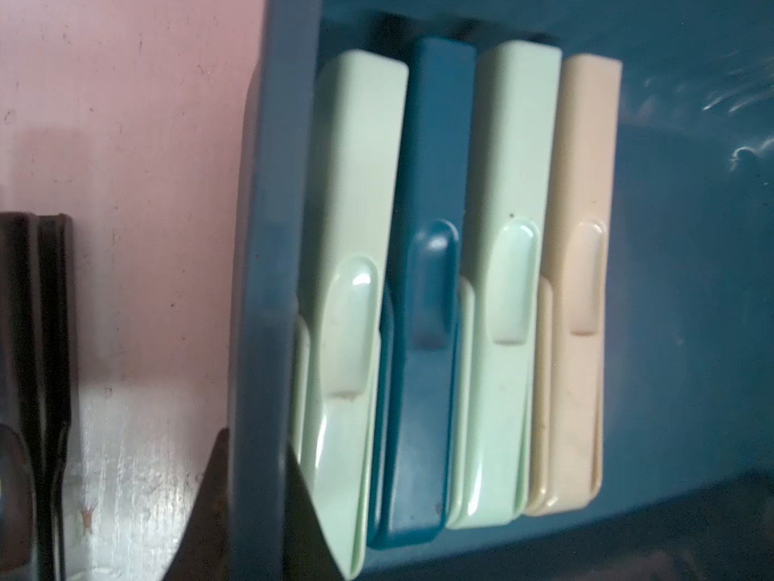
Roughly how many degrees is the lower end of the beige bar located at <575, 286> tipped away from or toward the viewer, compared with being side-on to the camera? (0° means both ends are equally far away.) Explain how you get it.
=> Ends: lower <559, 528>; upper <588, 52>
Axis, upper to lower (right, down, forward): x=-0.05, y=0.99, z=0.16
Result: 8° away
